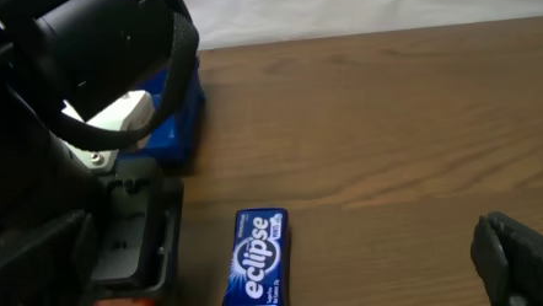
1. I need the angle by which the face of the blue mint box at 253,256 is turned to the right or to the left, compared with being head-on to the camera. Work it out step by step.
Normal (right, down, forward): [-0.08, -0.76, -0.64]
Result: 8° left
